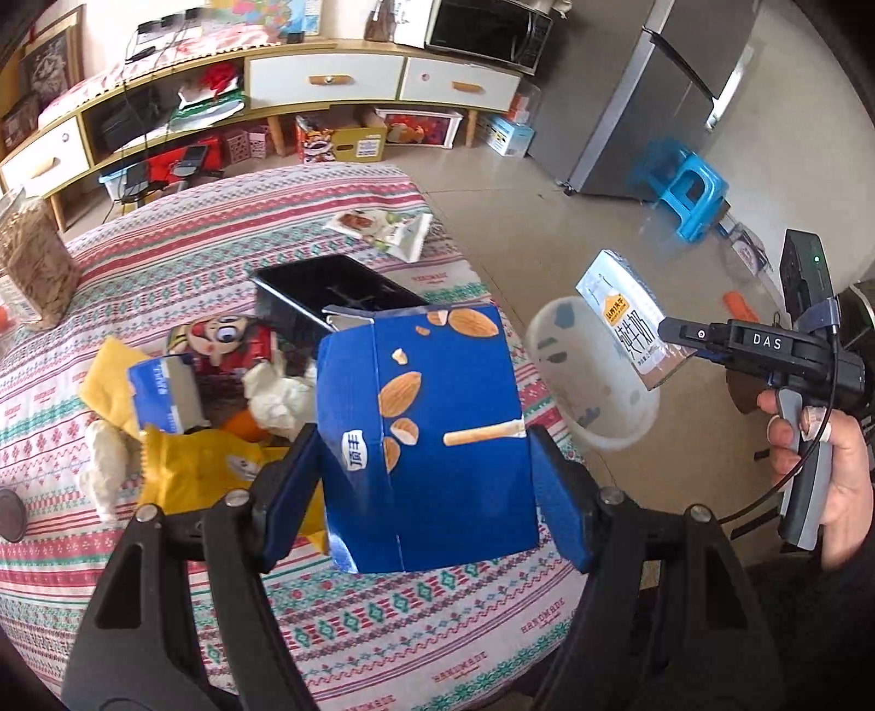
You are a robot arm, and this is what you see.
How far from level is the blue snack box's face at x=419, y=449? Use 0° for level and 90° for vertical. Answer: 19 degrees
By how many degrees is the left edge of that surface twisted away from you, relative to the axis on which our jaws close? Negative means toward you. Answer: 1
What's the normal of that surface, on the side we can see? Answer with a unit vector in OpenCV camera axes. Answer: [0.04, -0.25, -0.97]
